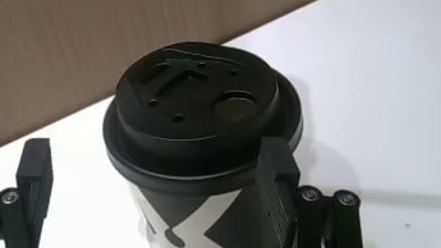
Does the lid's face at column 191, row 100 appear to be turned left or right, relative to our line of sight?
Left.
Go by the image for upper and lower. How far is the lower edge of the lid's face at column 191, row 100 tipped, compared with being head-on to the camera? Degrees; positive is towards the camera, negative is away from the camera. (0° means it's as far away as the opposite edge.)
50
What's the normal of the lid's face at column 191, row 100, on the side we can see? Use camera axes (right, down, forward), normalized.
x=-0.10, y=-0.73, z=-0.68
